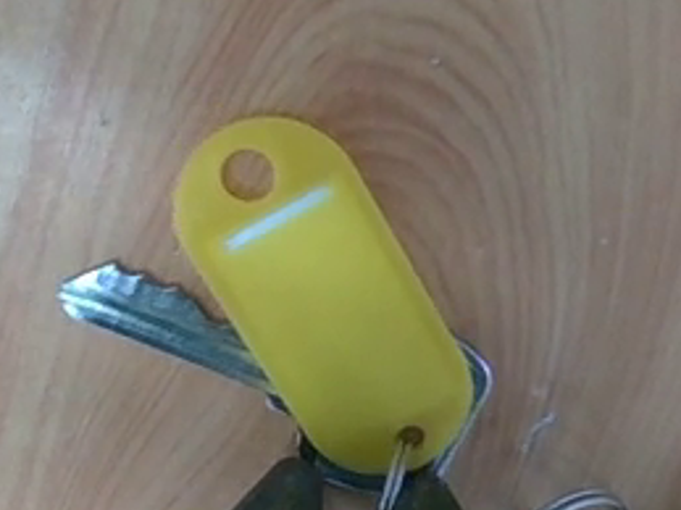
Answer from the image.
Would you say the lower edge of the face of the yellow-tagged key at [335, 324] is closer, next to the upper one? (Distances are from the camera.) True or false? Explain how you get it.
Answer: Normal (right, down, forward): (0.02, 0.31, -0.95)
Result: false
